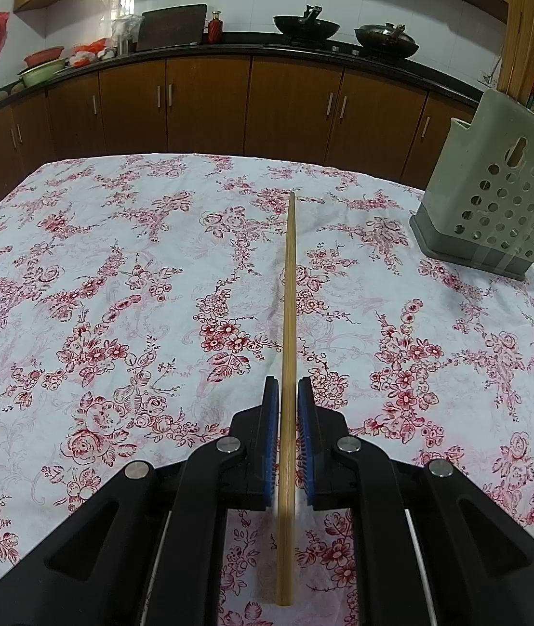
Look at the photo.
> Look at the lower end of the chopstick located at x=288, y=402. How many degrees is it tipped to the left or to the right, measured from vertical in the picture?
Left by 1°.
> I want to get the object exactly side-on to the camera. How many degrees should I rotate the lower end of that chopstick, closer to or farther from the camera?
Turn it farther from the camera by 36°.
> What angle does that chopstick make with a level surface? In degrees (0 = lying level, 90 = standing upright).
1°.
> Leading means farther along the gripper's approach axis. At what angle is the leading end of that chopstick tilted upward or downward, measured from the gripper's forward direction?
Up by 37°.
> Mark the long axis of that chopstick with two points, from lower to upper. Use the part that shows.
x=284, y=606 and x=291, y=192
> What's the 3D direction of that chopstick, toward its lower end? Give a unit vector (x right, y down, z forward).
x=-0.06, y=0.79, z=-0.61
